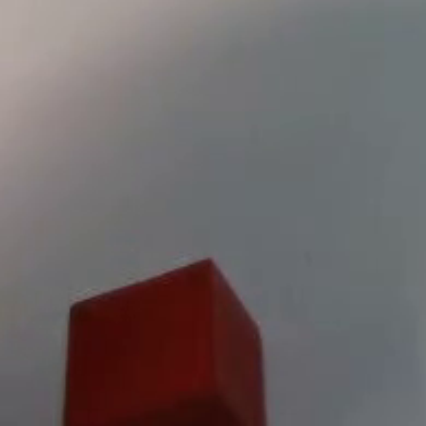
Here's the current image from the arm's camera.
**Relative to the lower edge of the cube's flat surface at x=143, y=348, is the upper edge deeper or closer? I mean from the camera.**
deeper

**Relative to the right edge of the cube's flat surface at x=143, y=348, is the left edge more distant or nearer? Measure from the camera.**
more distant

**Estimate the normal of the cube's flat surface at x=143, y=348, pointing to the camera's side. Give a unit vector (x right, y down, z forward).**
x=-0.35, y=-0.59, z=-0.73

